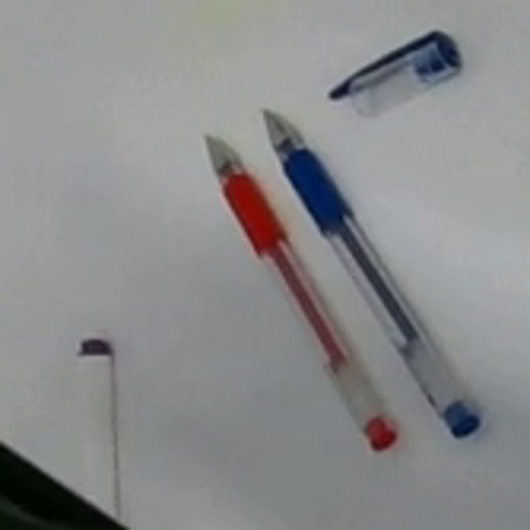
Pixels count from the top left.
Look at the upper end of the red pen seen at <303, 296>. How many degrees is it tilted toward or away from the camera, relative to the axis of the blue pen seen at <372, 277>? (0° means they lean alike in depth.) 2° toward the camera
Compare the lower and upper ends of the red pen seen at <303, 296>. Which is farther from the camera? The upper end
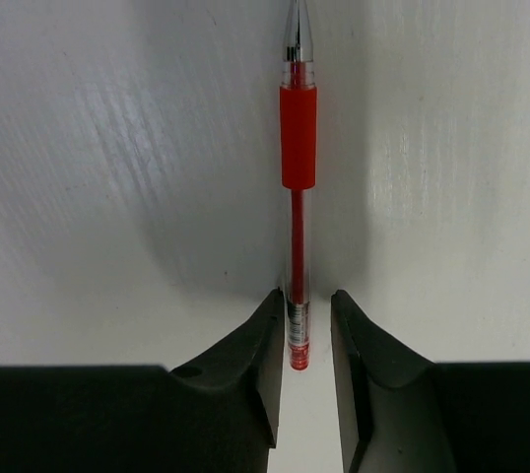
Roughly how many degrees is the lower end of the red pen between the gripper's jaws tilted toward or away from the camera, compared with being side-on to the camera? 32° away from the camera
